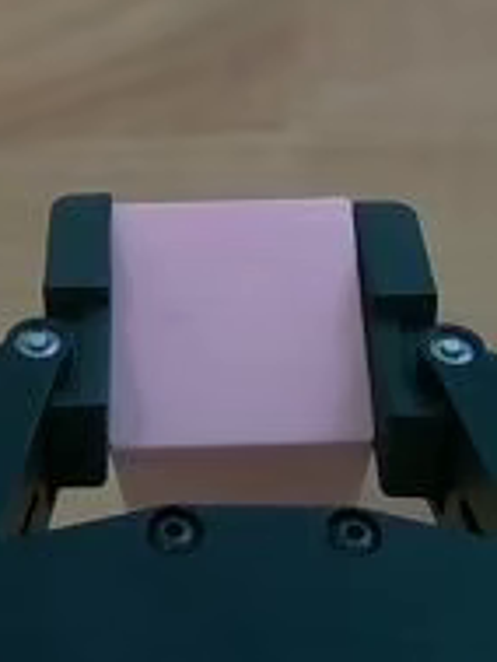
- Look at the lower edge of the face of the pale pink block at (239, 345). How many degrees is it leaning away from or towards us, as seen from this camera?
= Towards by 31 degrees.
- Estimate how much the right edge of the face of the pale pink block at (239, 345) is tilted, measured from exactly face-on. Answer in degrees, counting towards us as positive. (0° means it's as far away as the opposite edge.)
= -1
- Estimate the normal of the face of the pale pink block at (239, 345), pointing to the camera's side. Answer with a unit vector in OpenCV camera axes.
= [0.01, -0.52, -0.85]
